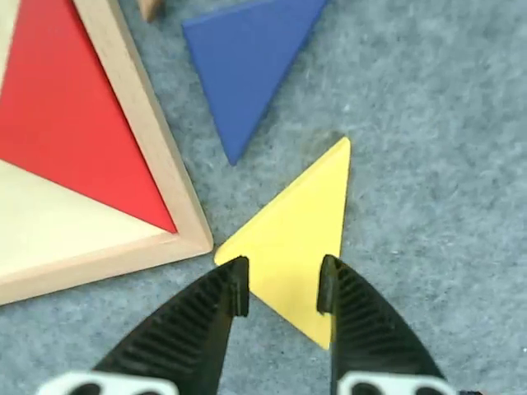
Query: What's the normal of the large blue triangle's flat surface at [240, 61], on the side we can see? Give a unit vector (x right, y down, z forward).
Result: [-0.04, 0.42, -0.91]
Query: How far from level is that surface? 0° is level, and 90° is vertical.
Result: 0 degrees.
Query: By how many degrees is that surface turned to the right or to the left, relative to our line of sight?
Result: Left by 5 degrees.
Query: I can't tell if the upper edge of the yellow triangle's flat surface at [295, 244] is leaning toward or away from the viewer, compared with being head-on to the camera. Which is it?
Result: Toward.
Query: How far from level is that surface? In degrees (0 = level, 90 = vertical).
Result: 2 degrees.
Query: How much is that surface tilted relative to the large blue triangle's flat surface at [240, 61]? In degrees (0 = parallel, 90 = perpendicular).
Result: 2 degrees.
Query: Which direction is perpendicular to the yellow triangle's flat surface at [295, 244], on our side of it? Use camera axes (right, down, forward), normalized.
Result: [-0.01, 0.44, -0.90]
